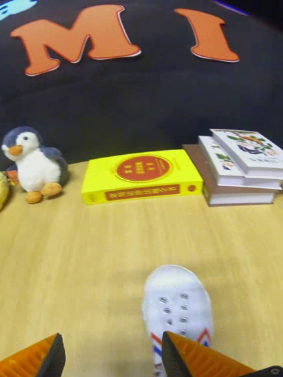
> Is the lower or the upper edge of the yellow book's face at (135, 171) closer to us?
lower
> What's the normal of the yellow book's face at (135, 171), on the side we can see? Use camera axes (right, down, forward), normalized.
(-0.11, -0.80, -0.58)
